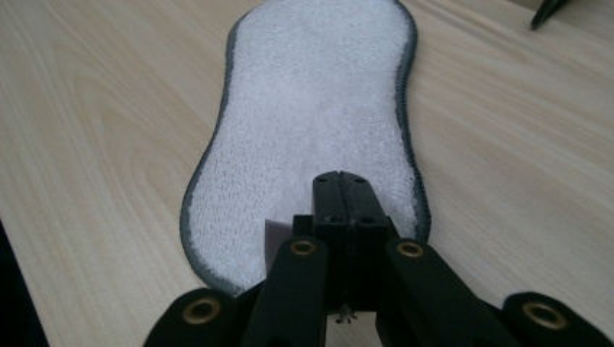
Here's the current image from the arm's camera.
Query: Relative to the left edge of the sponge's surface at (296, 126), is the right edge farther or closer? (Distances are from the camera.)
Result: closer
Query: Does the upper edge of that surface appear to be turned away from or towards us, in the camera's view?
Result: away from us
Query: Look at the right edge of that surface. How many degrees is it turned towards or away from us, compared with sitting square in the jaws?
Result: 9 degrees towards us
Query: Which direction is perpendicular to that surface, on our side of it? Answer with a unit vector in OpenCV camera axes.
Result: (-0.14, -0.43, -0.89)
